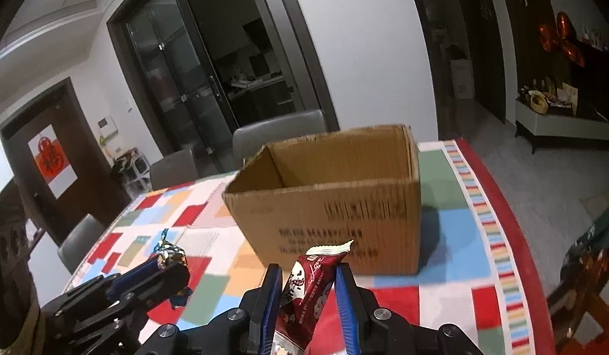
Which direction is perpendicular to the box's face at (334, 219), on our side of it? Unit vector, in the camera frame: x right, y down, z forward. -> (-0.30, 0.57, -0.77)
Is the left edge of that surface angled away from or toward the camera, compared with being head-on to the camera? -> away from the camera
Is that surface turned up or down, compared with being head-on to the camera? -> down
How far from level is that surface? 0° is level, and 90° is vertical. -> 89 degrees
